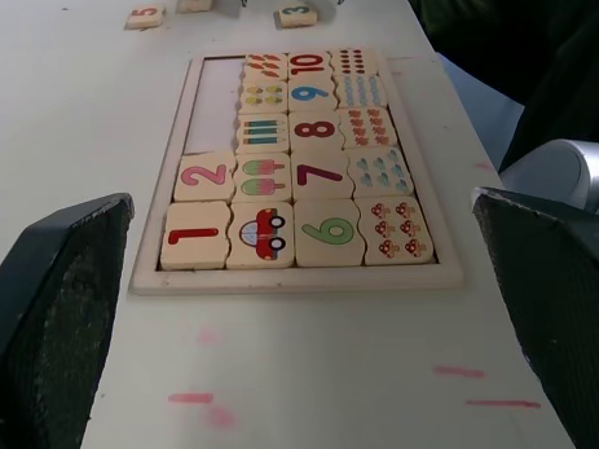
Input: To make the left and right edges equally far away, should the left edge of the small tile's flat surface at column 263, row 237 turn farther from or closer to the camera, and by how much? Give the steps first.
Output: Normal (right, down, forward): (-0.02, -0.69, -0.72)
Result: turn it 5 degrees closer to the camera
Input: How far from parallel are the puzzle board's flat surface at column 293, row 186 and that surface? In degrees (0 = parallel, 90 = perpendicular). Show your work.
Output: Normal (right, down, forward): (-0.02, -0.69, -0.72)
Other normal: (-0.02, -0.69, -0.72)
Result: 0 degrees
